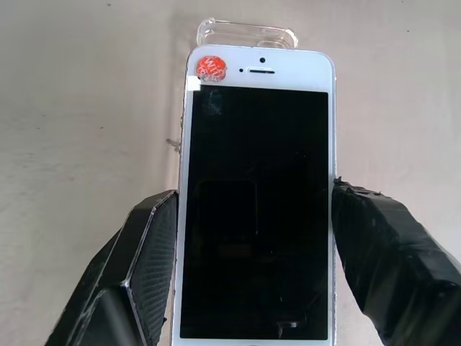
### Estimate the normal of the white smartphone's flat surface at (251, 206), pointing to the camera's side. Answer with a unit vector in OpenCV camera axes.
x=0.03, y=-0.18, z=-0.98

